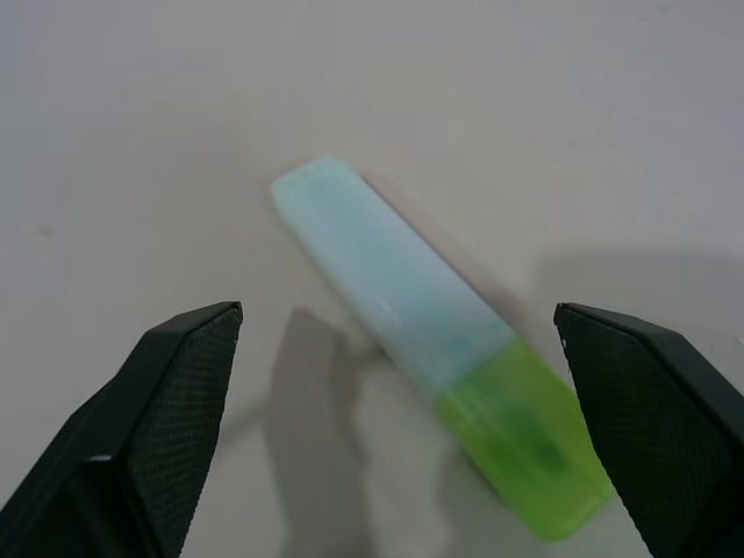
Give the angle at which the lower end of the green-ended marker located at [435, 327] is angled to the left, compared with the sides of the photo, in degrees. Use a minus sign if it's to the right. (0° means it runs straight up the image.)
-40
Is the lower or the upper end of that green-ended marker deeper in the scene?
upper
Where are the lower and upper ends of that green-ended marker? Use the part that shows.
[593, 517] and [298, 162]
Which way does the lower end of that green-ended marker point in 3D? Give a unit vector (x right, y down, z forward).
x=0.55, y=0.69, z=-0.47
